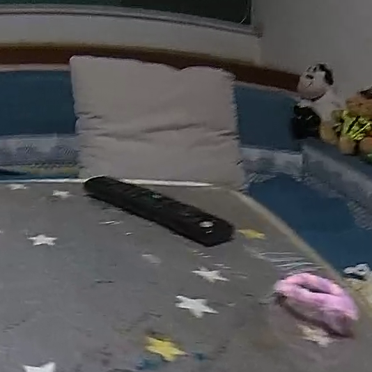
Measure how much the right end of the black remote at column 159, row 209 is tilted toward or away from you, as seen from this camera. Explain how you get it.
Ends: right column 231, row 240; left column 85, row 182
Axis, left to right (right, down, forward): (0.78, 0.26, -0.57)
Result: 38° toward
